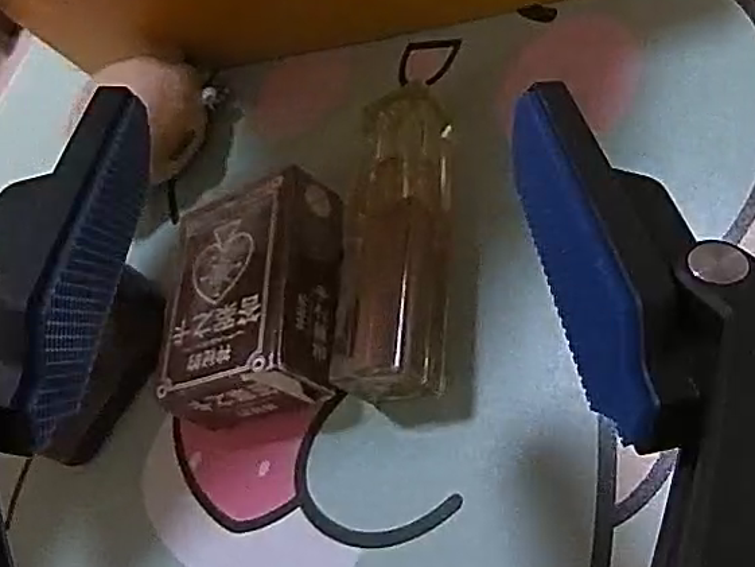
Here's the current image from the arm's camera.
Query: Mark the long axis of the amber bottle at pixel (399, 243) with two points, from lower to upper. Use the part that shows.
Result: (381, 400) and (413, 85)
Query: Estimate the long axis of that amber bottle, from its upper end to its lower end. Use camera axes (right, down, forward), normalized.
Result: [-0.10, 0.92, -0.39]
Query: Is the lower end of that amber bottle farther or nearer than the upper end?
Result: Nearer.
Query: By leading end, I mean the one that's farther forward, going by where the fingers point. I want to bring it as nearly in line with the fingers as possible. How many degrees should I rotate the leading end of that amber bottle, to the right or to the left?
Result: Turn it 8° left.
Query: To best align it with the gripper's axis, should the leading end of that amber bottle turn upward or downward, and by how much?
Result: Turn it 25° down.
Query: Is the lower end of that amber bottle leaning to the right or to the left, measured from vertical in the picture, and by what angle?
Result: 6° left.
